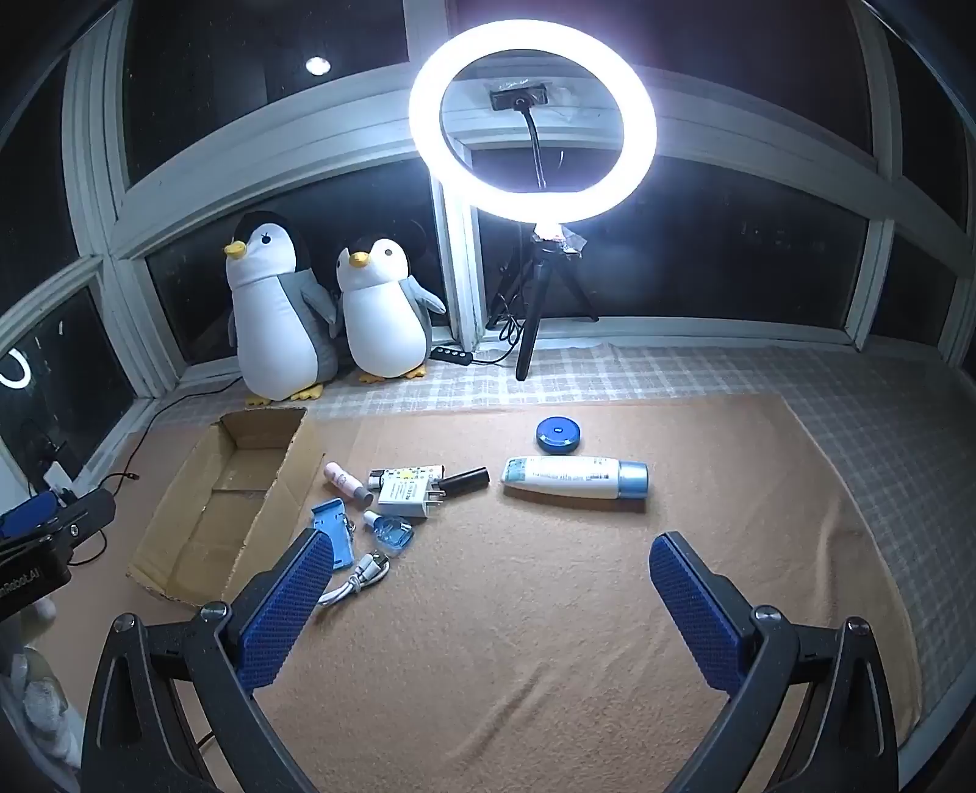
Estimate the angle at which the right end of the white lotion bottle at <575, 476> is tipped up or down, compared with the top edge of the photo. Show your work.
Ends: right <649, 480>; left <502, 471>
Result: Down by 3°

